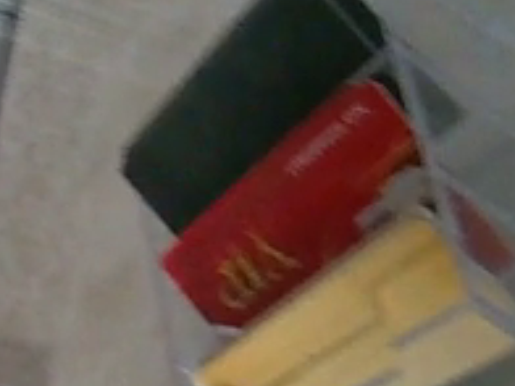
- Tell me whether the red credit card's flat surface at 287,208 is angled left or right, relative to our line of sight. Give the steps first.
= Normal (right, down, forward): [-0.53, 0.33, -0.78]
Result: Left.
